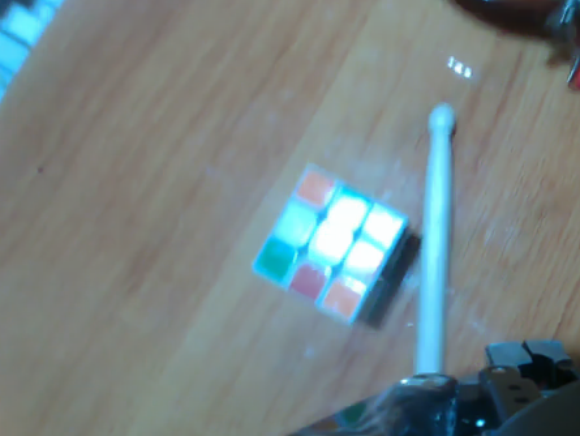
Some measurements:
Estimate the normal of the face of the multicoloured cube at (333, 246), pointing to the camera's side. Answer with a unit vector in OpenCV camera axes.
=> x=-0.23, y=-0.10, z=-0.97
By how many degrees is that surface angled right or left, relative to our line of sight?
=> Left by 9 deg
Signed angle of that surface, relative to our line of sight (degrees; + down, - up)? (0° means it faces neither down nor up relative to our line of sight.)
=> -3
